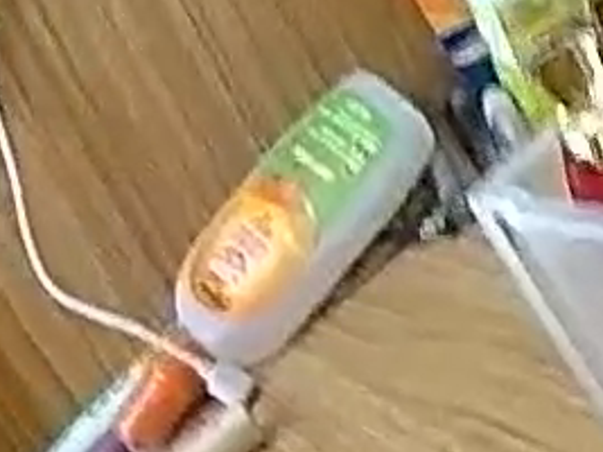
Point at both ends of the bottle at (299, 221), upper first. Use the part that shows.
(405, 98) and (201, 350)

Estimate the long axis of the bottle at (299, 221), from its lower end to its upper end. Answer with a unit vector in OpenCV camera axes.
[0.68, -0.73, 0.07]

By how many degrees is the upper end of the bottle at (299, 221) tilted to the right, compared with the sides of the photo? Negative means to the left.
39

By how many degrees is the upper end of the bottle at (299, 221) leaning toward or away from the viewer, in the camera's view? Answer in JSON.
{"direction": "away", "degrees": 4}

